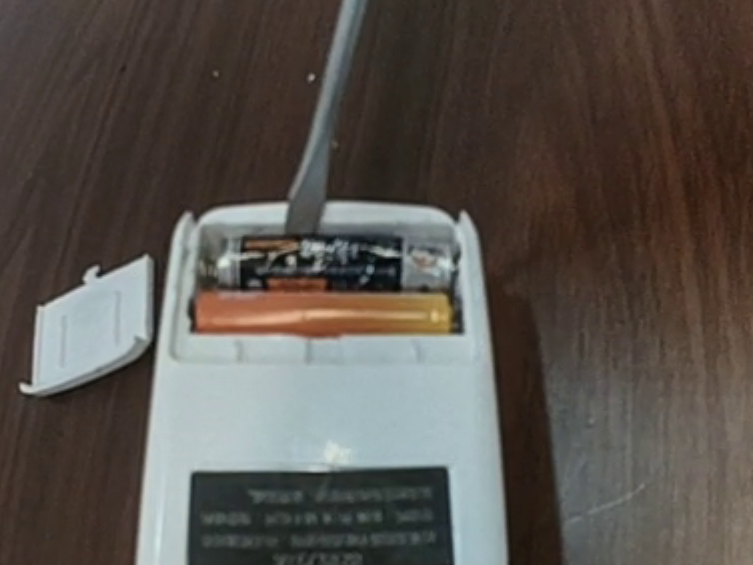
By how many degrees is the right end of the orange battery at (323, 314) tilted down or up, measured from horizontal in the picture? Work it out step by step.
Ends: right (451, 315); left (195, 313)
Result: 1° down.
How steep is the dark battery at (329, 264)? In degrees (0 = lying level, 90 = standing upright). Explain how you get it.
Ends: right (455, 267); left (203, 263)
Axis, left to right (right, down, forward): [1.00, 0.02, 0.06]
Up: [-0.40, -0.42, -0.82]
Result: 27°.
